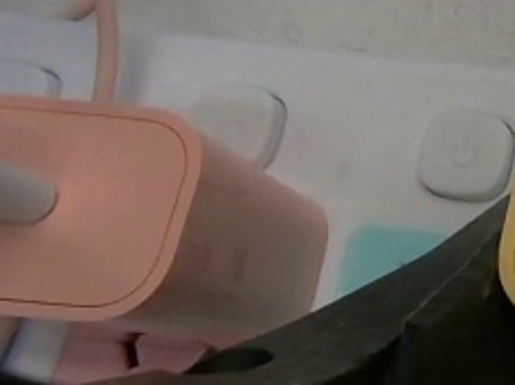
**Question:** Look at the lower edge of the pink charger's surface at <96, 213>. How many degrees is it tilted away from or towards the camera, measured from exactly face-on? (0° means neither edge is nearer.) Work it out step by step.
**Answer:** Normal (right, down, forward): (-0.39, -0.27, -0.88)
Result: 18° towards

